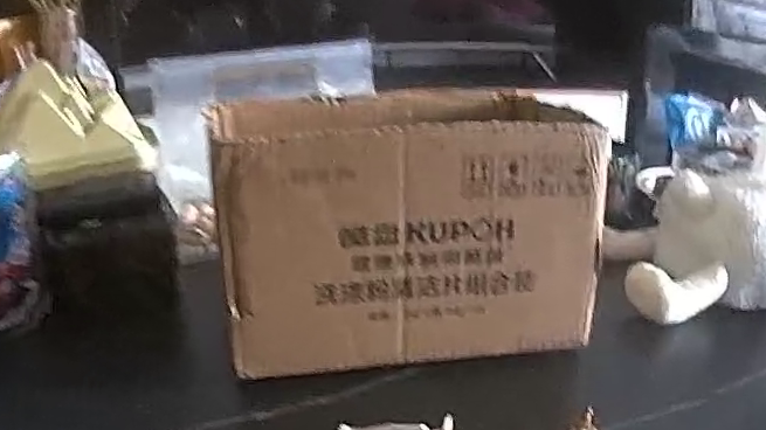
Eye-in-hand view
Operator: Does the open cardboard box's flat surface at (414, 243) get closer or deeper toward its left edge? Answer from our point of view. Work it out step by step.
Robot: Normal (right, down, forward): [0.19, 0.32, -0.93]
Result: Closer.
